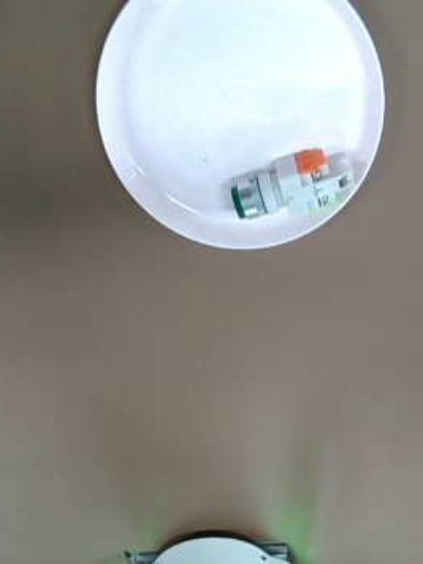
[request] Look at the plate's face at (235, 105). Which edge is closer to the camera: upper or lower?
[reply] Upper.
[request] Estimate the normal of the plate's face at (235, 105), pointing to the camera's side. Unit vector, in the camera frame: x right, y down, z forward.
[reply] x=-0.01, y=0.51, z=-0.86
